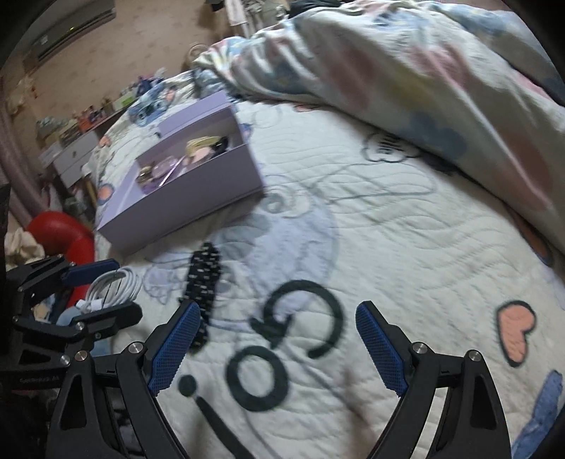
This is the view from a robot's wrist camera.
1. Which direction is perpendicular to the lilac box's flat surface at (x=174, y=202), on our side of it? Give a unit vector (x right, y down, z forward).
[0.27, 0.65, -0.71]
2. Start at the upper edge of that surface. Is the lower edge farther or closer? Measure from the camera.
Farther
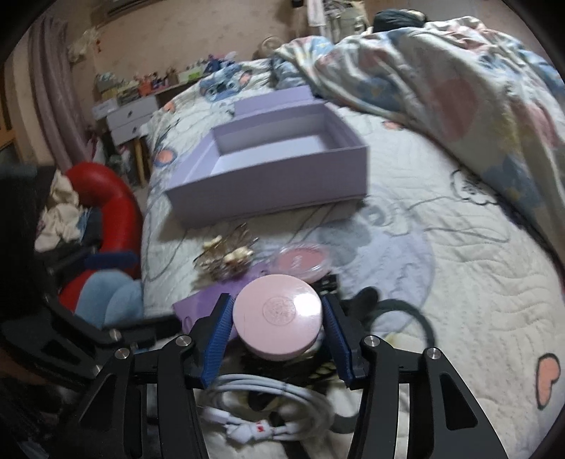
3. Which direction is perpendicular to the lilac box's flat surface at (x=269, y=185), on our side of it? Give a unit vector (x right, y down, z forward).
[0.01, 0.67, -0.74]
